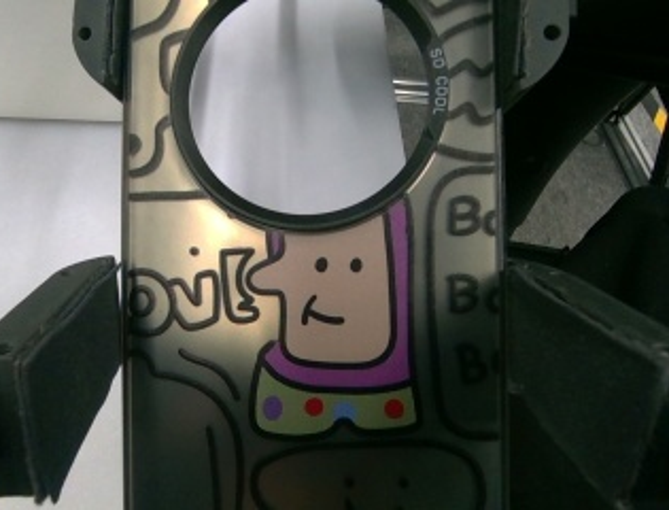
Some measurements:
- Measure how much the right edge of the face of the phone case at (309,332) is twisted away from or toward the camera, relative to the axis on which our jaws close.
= 4 degrees toward
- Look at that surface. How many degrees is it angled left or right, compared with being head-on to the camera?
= 2 degrees right
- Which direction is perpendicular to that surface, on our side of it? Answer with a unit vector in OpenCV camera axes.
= [0.10, -0.04, -0.99]
